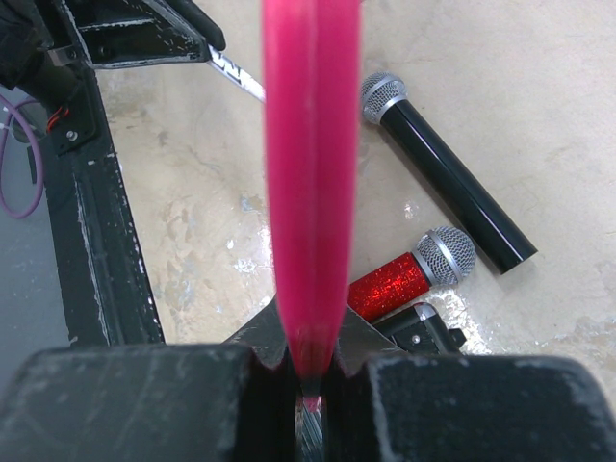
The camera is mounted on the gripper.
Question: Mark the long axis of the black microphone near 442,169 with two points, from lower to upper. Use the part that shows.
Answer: 519,263 and 367,78

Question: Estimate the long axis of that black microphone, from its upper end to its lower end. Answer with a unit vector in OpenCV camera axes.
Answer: (0.50, 0.80, -0.34)

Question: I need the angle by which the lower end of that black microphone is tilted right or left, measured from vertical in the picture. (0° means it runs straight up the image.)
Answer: 39° right

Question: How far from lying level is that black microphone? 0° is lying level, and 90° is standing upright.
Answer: 3°

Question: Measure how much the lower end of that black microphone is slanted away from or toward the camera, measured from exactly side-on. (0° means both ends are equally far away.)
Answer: 17° toward

